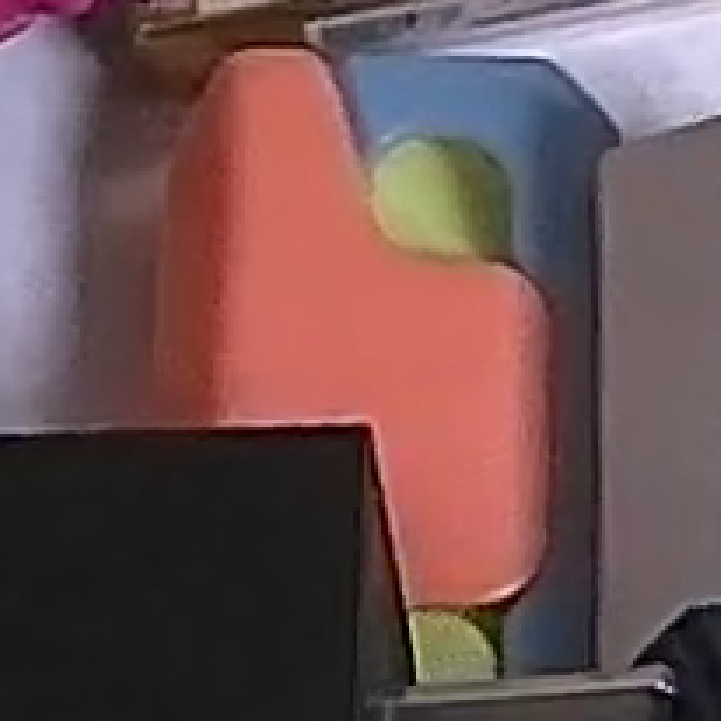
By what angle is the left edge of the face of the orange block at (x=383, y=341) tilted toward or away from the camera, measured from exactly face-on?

1 deg away.

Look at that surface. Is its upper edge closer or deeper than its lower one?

Deeper.

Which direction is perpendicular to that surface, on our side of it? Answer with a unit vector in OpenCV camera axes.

[-0.02, -0.20, -0.98]

